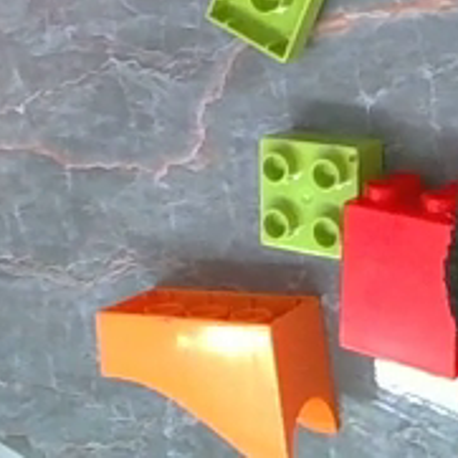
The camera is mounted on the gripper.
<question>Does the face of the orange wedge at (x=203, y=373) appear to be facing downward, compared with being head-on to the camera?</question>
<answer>Yes</answer>
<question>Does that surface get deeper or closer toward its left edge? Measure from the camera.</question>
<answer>Deeper</answer>
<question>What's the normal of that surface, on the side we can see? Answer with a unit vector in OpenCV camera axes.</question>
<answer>(-0.53, 0.21, -0.82)</answer>
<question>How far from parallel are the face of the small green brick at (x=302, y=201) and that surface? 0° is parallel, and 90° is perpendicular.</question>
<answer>3°</answer>
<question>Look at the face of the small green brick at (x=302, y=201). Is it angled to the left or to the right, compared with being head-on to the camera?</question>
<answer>Left</answer>
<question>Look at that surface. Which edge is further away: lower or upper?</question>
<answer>Lower</answer>
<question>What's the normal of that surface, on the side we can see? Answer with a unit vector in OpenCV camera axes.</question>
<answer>(-0.53, 0.16, -0.83)</answer>
